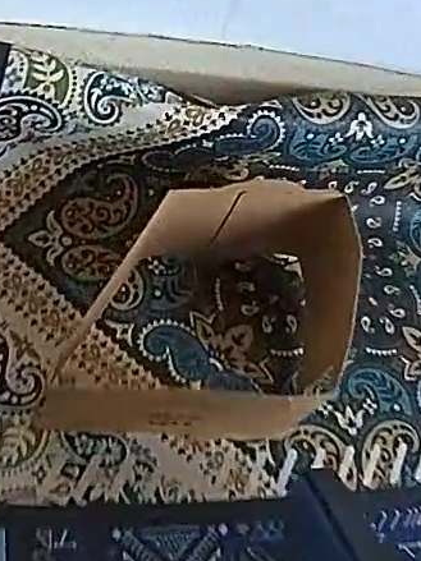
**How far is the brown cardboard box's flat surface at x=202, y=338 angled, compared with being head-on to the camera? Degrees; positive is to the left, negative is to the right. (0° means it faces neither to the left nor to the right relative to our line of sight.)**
-18

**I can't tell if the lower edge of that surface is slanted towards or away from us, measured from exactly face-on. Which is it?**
towards

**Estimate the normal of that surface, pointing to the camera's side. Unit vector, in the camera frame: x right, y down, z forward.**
[0.29, -0.49, -0.82]

